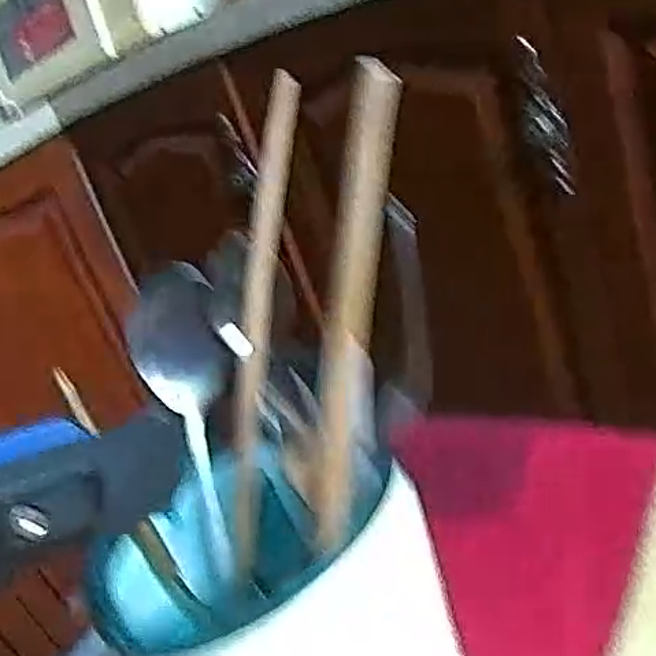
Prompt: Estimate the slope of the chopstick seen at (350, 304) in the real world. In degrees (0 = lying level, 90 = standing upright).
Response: 64 degrees

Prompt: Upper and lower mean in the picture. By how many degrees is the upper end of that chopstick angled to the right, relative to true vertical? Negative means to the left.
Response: 26

